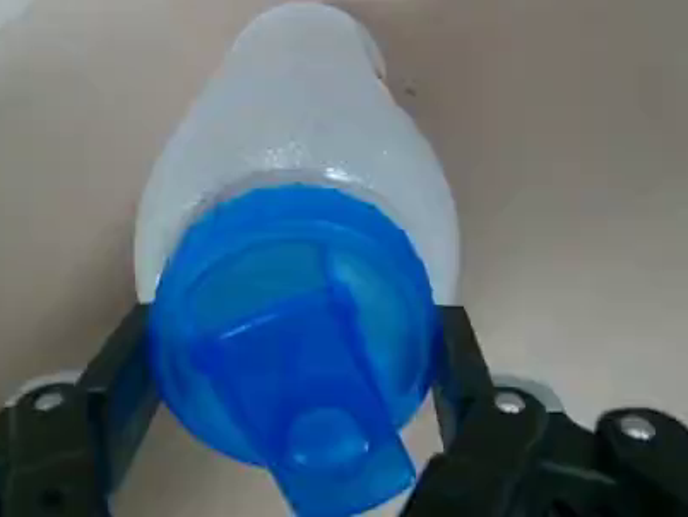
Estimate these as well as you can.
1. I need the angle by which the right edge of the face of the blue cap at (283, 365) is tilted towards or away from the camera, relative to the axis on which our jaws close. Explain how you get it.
Normal (right, down, forward): [-0.09, 0.18, -0.98]
Line between the fingertips: [1.00, 0.00, -0.01]
Result: towards by 5 degrees
